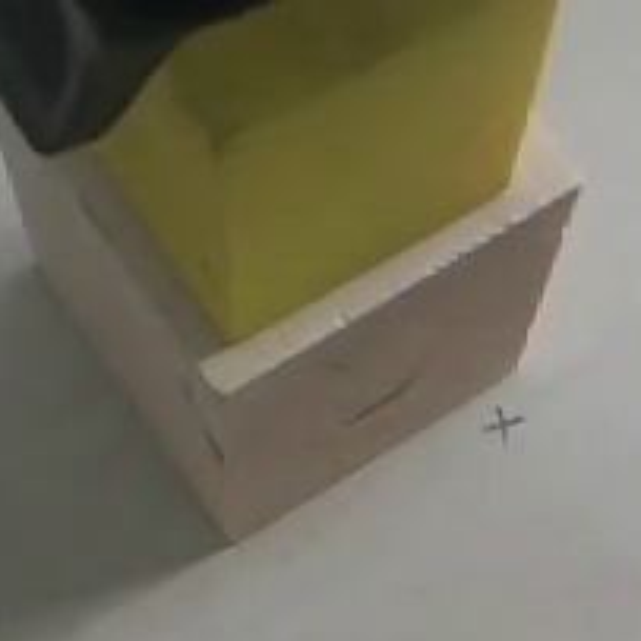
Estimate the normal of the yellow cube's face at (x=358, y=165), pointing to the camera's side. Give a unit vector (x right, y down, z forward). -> [0.56, 0.73, -0.38]
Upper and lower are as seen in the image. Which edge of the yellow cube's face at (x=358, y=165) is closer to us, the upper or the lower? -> the upper edge
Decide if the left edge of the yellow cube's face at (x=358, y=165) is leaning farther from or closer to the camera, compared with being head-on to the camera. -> closer to the camera
